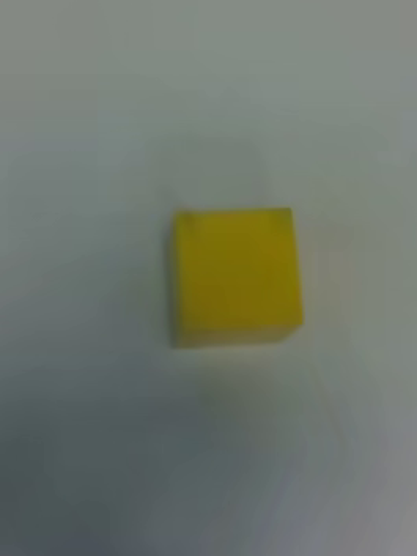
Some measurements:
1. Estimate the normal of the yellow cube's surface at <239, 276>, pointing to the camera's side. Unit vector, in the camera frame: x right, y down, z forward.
[0.12, -0.26, -0.96]
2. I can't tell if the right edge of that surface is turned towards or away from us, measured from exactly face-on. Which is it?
away
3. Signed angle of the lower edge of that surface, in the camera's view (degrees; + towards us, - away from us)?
15
